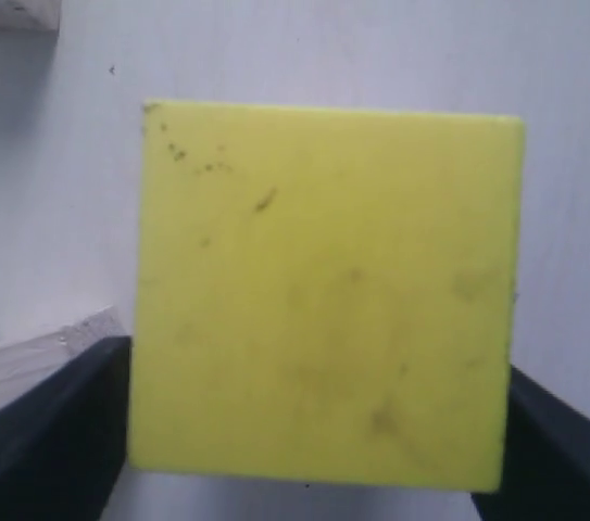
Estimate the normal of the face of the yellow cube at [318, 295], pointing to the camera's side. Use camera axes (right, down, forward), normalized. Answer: x=-0.02, y=0.06, z=-1.00
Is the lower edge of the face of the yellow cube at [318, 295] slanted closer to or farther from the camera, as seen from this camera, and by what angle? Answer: 7 degrees farther
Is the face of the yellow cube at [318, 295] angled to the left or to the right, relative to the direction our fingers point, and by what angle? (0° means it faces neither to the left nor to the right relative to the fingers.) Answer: 2 degrees left
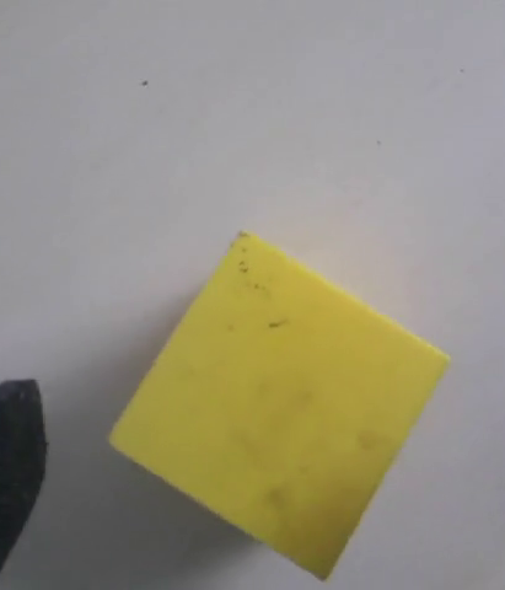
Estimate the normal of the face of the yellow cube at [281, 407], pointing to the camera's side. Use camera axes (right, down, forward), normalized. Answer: x=-0.06, y=-0.07, z=-1.00
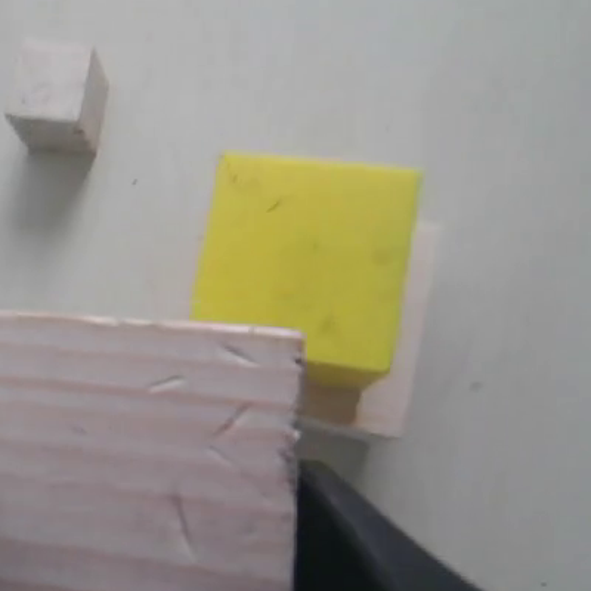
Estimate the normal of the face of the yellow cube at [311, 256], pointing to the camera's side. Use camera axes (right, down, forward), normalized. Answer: x=0.04, y=-0.17, z=-0.98
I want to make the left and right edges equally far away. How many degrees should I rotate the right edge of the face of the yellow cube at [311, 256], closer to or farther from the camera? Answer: turn it 4 degrees closer to the camera
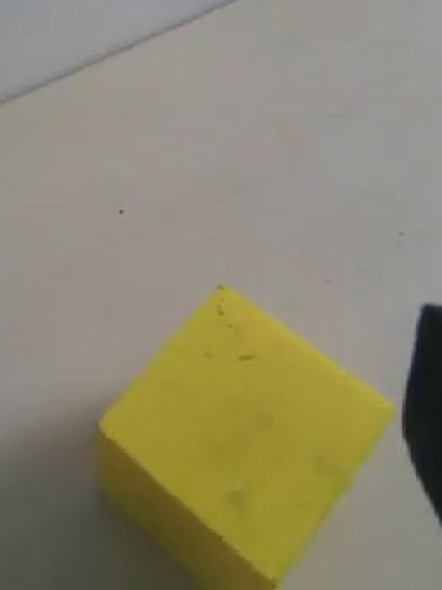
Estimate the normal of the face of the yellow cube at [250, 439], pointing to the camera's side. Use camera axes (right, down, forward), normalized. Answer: x=0.10, y=-0.49, z=-0.86
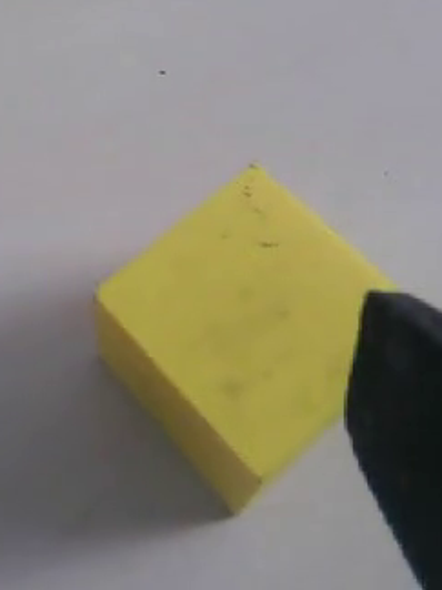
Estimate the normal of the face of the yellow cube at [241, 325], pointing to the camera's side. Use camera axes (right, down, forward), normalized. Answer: x=0.08, y=-0.34, z=-0.94
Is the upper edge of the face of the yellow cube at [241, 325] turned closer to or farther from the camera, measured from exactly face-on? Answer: farther
